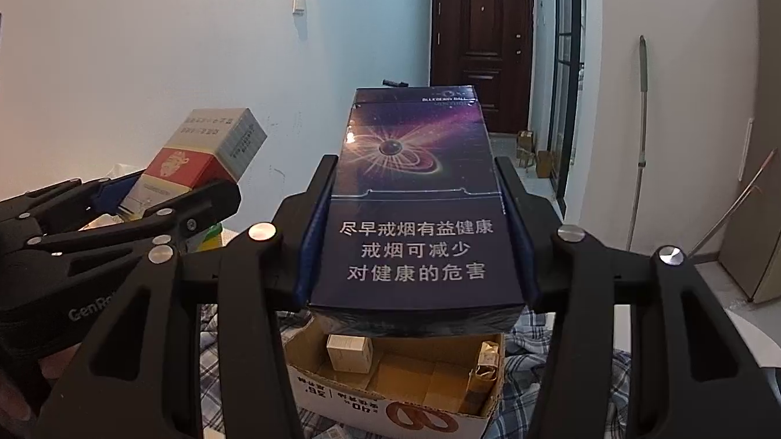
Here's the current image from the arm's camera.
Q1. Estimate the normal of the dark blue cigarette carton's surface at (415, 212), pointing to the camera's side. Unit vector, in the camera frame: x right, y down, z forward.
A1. [-0.06, -0.64, -0.77]

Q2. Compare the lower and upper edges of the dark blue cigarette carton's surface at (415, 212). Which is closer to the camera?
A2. the lower edge

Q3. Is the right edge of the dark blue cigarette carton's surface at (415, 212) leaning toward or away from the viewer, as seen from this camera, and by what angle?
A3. 1 degree toward the viewer

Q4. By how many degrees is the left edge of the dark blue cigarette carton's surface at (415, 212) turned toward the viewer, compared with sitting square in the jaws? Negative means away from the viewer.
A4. -2

